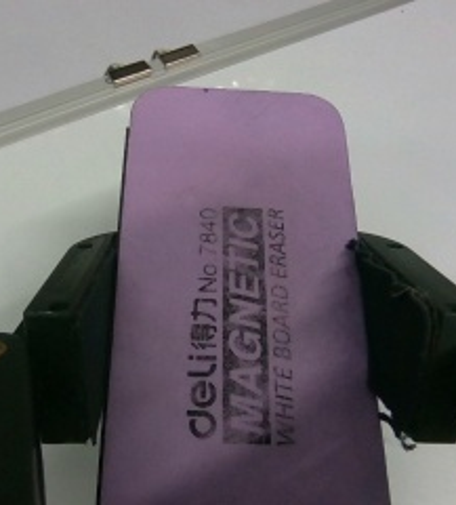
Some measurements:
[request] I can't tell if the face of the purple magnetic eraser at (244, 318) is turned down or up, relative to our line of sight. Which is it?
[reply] Up
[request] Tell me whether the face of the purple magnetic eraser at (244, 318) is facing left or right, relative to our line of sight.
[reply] Right
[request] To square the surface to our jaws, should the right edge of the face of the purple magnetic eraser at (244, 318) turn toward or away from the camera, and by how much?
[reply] Turn it 3° toward the camera
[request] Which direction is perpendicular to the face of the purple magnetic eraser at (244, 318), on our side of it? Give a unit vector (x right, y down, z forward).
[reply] x=0.12, y=-0.37, z=-0.92
